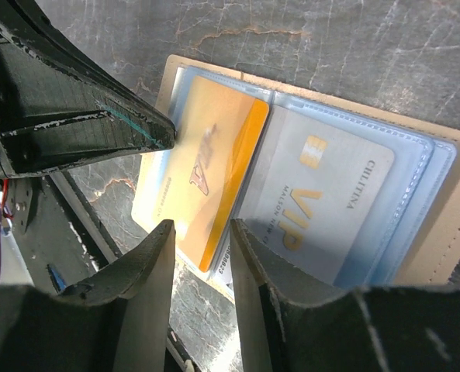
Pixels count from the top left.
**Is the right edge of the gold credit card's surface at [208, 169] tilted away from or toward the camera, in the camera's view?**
toward

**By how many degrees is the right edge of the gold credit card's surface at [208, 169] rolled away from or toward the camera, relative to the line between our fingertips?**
toward by 46°

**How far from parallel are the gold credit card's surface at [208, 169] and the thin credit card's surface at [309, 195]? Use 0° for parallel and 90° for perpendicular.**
2°

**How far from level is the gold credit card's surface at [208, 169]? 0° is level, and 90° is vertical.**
2°

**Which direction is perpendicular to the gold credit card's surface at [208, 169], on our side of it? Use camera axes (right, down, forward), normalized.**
x=-0.67, y=0.02, z=-0.75

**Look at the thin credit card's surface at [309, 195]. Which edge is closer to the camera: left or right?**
right

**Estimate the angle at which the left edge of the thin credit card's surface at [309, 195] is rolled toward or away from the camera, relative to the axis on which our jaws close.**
away by 46°

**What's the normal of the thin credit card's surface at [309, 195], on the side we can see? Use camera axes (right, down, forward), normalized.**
x=-0.67, y=0.05, z=-0.74

